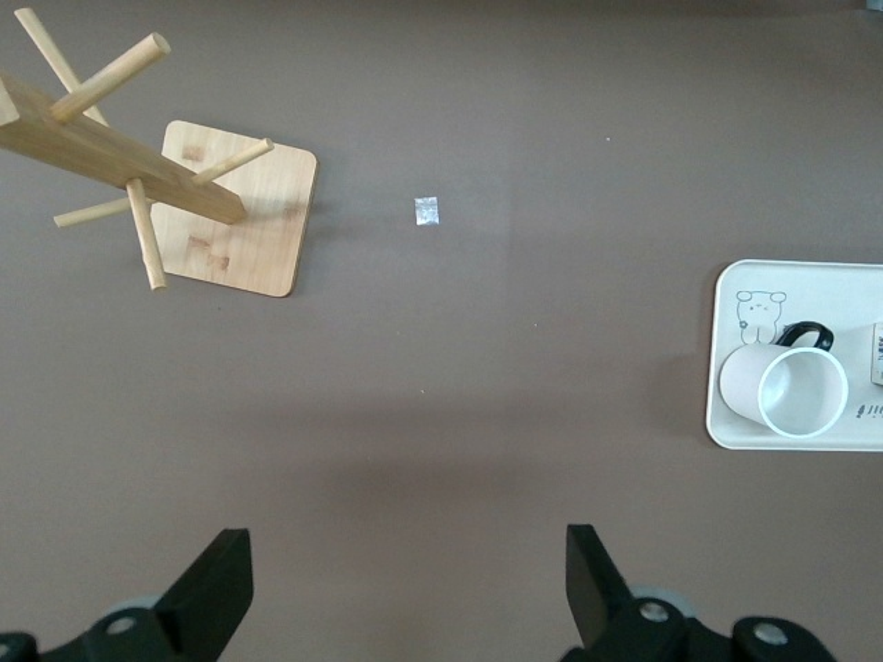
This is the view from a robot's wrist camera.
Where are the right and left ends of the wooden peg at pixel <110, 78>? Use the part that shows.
<164, 39> and <54, 117>

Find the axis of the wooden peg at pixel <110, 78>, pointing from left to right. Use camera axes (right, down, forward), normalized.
[0.88, -0.31, -0.35]

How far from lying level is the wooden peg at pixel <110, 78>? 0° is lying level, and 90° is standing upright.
21 degrees

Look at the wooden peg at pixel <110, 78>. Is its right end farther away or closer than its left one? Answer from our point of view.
Closer

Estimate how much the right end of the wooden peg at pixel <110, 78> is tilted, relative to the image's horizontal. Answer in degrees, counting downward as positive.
-35

